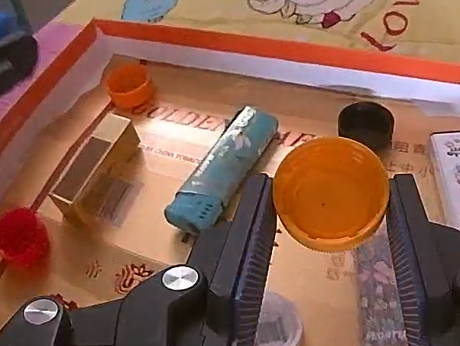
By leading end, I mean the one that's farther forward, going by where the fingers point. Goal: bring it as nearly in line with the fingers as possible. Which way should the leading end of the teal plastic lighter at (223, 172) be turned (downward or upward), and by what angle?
Turn it down by 22 degrees.
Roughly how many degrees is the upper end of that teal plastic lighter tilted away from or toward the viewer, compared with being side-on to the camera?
Away by 31 degrees.
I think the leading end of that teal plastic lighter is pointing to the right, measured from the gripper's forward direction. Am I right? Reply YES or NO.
YES
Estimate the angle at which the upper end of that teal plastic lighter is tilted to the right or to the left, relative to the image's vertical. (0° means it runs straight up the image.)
Right by 36 degrees.
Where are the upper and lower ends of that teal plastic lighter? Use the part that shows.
(267, 111) and (180, 232)
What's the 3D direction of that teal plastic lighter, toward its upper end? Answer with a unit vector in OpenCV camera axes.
x=0.50, y=-0.70, z=0.51
